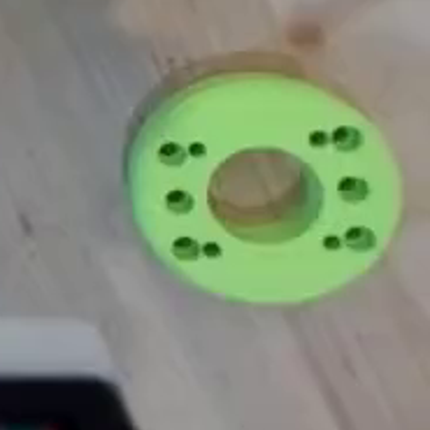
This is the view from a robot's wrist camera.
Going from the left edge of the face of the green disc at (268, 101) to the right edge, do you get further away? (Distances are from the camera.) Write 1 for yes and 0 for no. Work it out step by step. Normal (right, down, forward): (0.22, 0.31, -0.92)
Result: 1
